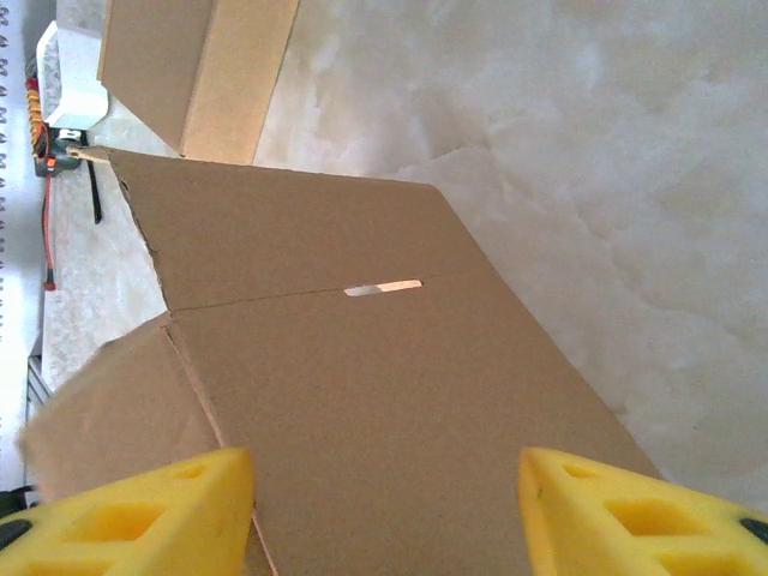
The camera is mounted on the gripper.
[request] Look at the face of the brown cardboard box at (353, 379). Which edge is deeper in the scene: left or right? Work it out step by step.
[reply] Normal (right, down, forward): (0.50, -0.63, -0.60)
Result: right
